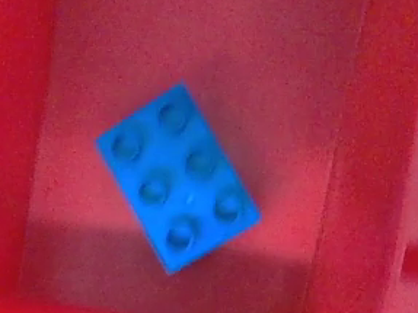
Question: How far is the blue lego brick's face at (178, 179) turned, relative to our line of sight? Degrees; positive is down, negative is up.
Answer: -8

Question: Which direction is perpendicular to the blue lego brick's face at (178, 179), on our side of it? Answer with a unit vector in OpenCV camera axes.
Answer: (0.02, -0.17, -0.99)

